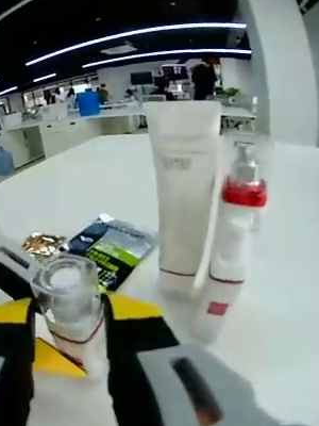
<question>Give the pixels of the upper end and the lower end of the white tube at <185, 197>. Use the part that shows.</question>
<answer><180, 100> and <175, 294></answer>
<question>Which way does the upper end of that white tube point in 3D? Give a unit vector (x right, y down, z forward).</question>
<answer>(-0.01, -0.89, -0.45)</answer>
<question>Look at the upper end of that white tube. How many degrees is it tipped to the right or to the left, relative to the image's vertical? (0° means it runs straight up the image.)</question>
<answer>1° to the right.</answer>
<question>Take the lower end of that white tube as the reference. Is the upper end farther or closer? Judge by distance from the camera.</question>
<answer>Closer.</answer>
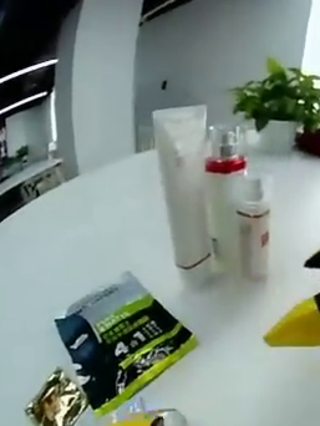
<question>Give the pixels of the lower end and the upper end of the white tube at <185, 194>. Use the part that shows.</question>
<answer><199, 283> and <180, 106></answer>
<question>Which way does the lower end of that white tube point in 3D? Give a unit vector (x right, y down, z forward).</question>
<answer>(0.20, 0.91, 0.36)</answer>
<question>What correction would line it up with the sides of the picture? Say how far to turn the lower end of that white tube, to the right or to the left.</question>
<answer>Turn it 6° to the left.</answer>
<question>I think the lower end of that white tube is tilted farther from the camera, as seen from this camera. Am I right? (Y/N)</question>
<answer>Y</answer>
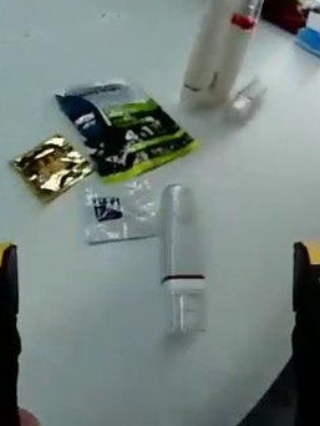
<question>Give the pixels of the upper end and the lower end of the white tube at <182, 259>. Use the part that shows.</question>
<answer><174, 184> and <188, 332></answer>
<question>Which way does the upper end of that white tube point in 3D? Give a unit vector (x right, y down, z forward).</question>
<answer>(-0.06, -0.87, 0.48)</answer>
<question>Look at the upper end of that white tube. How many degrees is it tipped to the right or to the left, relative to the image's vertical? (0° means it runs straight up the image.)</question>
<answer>5° to the left.</answer>
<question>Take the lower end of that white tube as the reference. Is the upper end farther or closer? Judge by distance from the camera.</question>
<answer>Farther.</answer>
